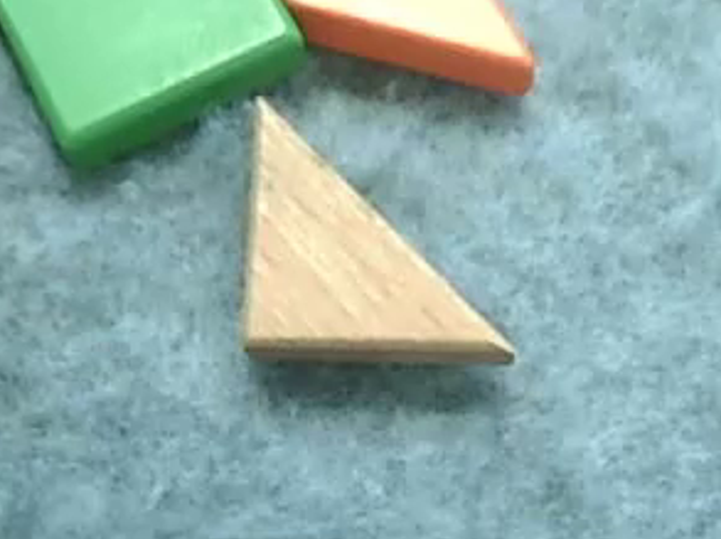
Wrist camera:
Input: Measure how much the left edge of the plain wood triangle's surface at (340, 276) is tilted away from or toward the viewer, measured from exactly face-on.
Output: 1° away
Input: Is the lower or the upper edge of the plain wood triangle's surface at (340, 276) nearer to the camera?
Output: lower
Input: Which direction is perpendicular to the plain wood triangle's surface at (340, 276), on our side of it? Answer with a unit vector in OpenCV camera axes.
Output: [0.00, -0.37, -0.93]
